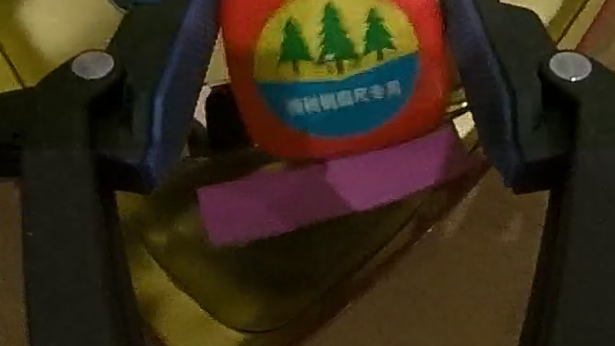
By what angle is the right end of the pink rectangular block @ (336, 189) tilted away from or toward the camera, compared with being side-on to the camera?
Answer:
2° toward the camera
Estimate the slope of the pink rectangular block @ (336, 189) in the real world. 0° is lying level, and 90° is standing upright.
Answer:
0°
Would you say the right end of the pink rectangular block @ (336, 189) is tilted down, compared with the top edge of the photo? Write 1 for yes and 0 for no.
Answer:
0
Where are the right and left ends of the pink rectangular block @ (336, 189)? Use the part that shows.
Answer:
(467, 148) and (201, 216)
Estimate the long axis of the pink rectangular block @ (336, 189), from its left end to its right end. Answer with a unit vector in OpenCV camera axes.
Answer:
x=0.96, y=-0.26, z=-0.08
